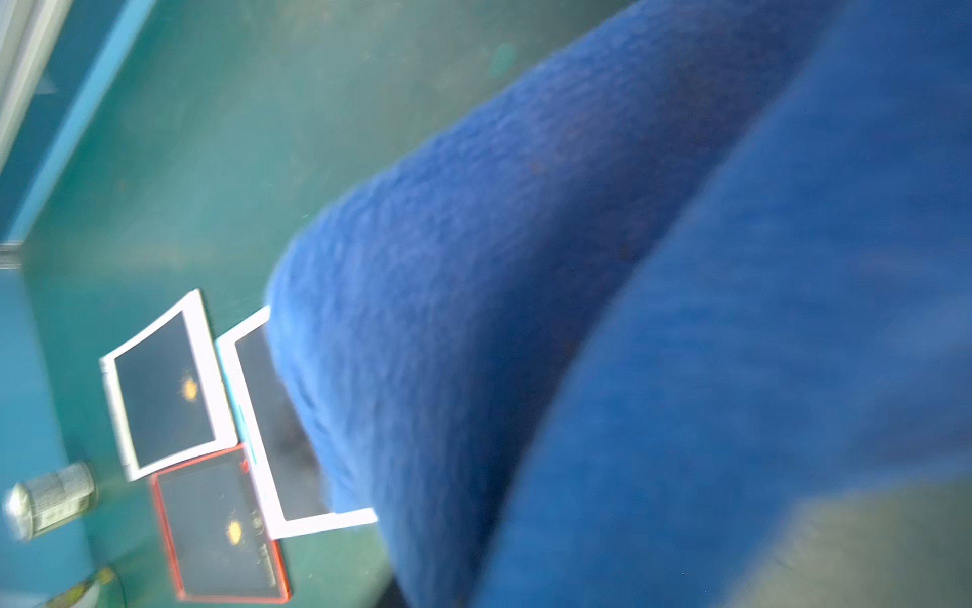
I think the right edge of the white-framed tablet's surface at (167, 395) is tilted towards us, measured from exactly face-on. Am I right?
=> Yep.
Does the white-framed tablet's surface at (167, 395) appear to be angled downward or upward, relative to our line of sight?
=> Downward.
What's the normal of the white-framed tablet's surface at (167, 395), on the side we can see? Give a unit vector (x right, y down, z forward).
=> x=-0.42, y=0.10, z=-0.90
